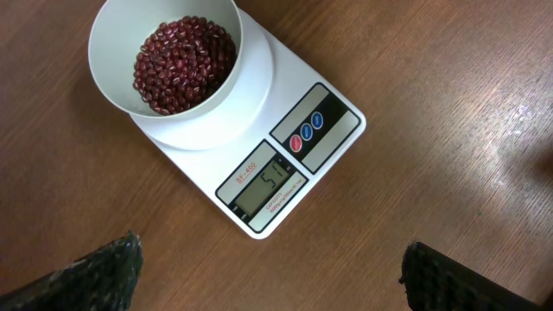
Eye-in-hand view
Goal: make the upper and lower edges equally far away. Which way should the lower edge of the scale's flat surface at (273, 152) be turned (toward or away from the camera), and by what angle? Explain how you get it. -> Normal (right, down, forward): [0.00, -0.07, -1.00]
Result: Turn it 5 degrees away from the camera
